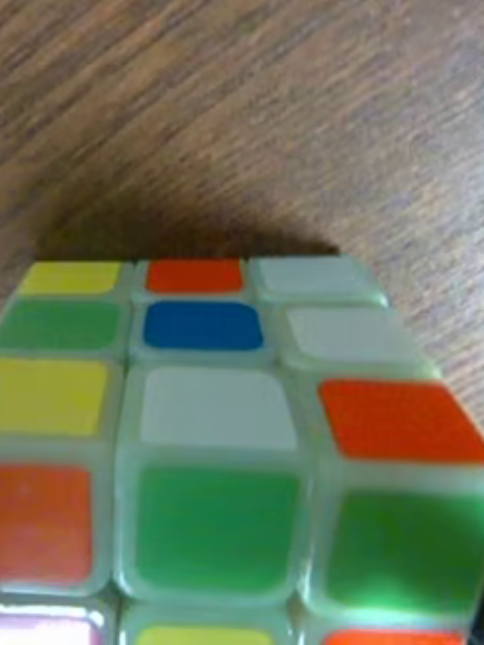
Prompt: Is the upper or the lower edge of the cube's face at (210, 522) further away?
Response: lower

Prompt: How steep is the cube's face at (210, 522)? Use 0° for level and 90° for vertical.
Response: 5 deg

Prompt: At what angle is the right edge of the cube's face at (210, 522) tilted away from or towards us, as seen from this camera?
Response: away by 1 deg

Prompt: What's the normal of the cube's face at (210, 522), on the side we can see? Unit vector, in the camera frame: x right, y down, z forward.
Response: x=0.07, y=0.34, z=-0.94

